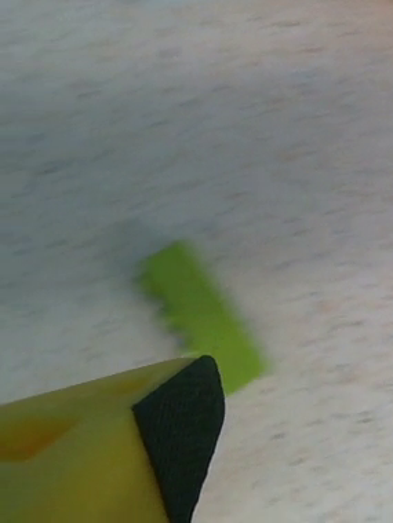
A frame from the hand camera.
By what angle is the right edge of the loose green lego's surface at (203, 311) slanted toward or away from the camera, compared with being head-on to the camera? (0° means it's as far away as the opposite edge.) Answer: toward the camera by 3°
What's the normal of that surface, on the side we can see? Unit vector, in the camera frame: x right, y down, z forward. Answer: (-0.07, -0.14, -0.99)
